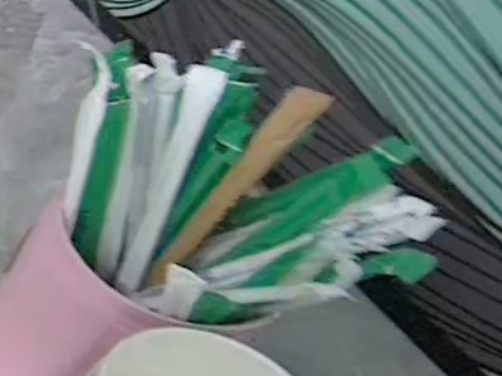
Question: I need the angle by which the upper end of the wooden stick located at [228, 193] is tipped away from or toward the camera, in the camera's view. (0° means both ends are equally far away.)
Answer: toward by 19°

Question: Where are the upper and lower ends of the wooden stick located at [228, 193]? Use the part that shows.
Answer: [318, 90] and [146, 286]

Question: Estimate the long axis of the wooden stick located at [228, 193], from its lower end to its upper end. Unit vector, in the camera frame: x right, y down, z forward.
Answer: x=0.54, y=-0.78, z=-0.31

